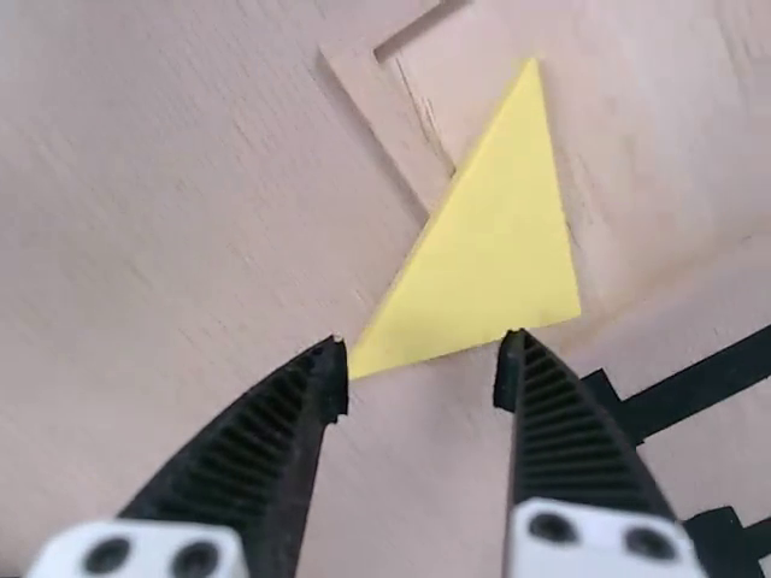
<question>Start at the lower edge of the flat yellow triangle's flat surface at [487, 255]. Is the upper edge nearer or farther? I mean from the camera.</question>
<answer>Nearer.</answer>
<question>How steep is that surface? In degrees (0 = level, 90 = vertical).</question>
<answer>1°.</answer>
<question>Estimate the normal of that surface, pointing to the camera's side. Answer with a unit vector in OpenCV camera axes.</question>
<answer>(0.02, 0.40, -0.92)</answer>
